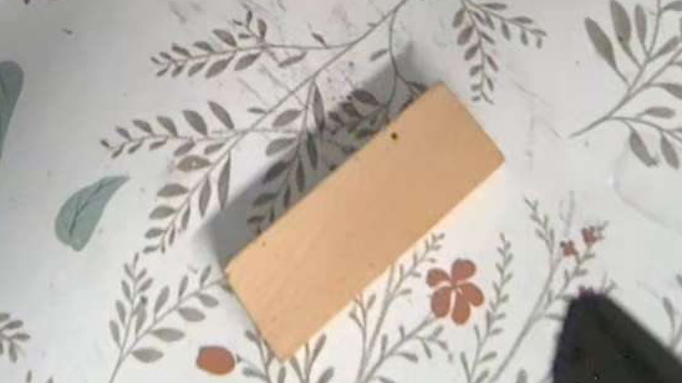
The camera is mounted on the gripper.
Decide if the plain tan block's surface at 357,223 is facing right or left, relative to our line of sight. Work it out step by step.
Normal (right, down, forward): [0.13, -0.10, -0.99]
Result: Right.
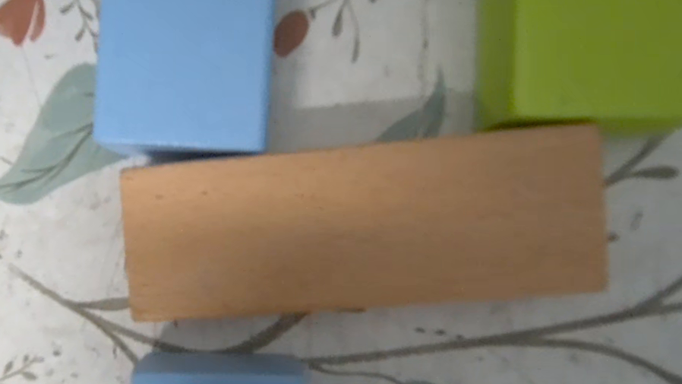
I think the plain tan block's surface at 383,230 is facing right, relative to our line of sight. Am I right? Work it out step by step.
Normal (right, down, forward): [0.13, -0.04, -0.99]
Result: Yep.
